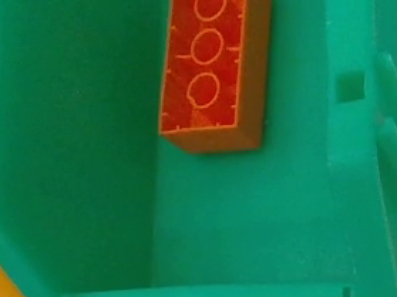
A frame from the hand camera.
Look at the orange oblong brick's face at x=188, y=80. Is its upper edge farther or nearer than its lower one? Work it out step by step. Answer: Normal (right, down, forward): [-0.44, -0.38, -0.81]
Result: farther
